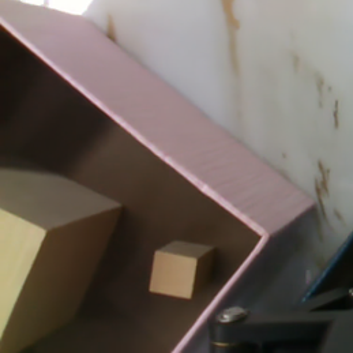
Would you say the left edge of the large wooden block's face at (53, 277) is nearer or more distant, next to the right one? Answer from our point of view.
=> Nearer
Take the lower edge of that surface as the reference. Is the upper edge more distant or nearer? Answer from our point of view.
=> Nearer
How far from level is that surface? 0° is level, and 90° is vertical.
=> 89 degrees
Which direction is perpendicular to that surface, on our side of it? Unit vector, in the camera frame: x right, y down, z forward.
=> x=0.86, y=0.41, z=-0.31
